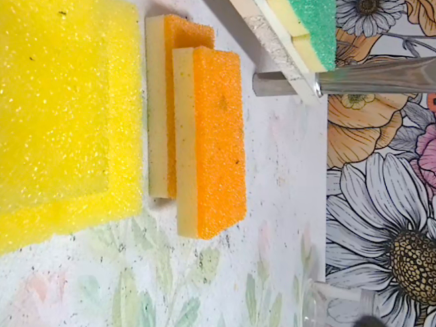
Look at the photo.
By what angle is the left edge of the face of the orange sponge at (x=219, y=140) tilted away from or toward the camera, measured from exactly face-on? Toward by 65°.
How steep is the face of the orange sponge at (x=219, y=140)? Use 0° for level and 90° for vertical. 2°.
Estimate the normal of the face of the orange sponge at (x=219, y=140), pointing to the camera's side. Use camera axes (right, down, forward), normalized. (0.90, 0.02, -0.43)
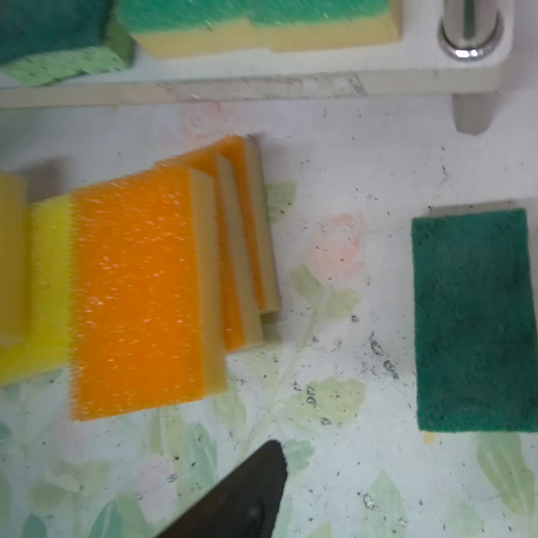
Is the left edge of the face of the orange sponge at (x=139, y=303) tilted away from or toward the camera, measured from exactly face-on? Away.
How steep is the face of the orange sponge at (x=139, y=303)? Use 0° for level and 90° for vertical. 2°.
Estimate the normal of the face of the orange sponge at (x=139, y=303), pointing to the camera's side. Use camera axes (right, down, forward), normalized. (-0.60, -0.15, -0.78)
